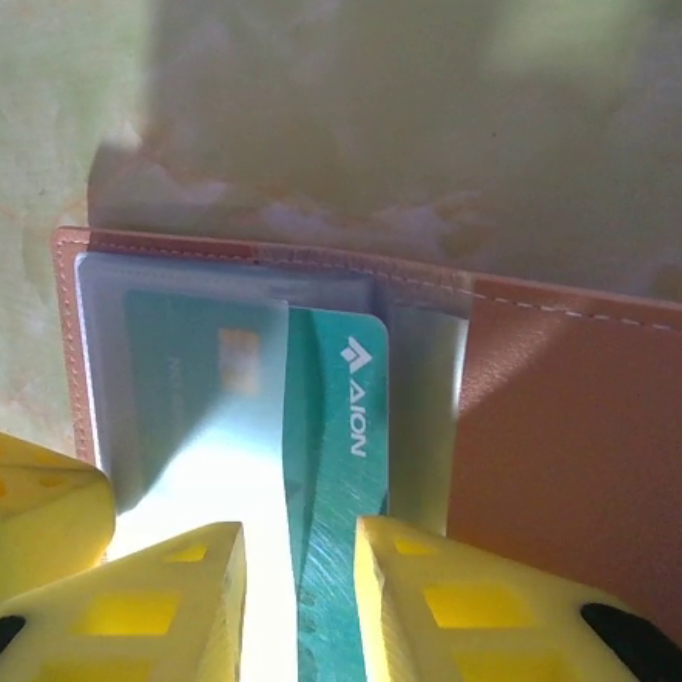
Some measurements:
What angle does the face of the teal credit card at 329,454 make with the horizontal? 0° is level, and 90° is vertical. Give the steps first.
Normal (right, down, forward): x=-0.39, y=0.26, z=-0.89
Up: x=-0.52, y=0.24, z=-0.82
Result: 9°

